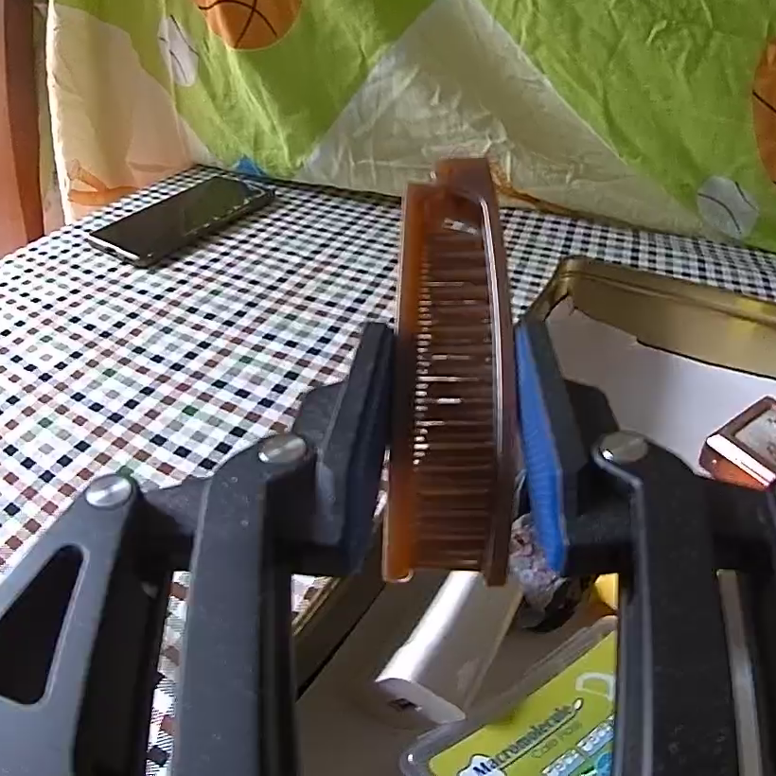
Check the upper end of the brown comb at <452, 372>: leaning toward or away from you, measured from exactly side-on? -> away
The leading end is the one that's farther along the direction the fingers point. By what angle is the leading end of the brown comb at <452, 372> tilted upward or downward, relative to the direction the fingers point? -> 39 degrees up
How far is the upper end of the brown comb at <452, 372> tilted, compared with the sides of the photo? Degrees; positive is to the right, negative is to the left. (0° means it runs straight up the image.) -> -1
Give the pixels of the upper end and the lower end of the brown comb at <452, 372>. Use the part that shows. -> <449, 159> and <456, 584>
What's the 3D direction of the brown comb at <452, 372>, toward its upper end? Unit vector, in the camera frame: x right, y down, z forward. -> (0.04, -0.96, 0.28)
